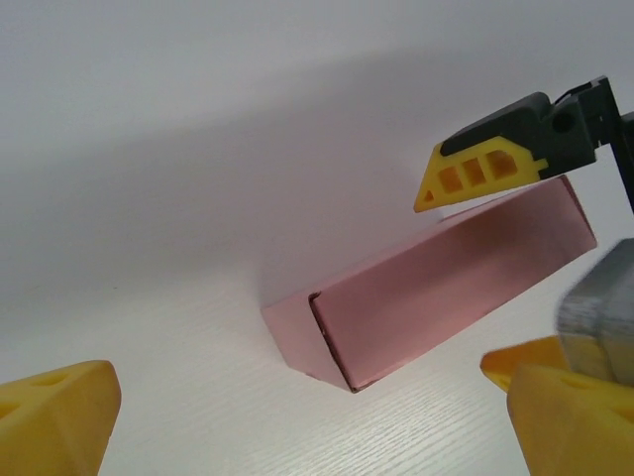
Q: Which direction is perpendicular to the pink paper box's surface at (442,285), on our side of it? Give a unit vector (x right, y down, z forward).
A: [0.30, -0.21, -0.93]
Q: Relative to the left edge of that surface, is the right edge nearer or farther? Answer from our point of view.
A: Farther
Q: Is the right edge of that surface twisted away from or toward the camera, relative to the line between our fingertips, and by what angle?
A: 18° away
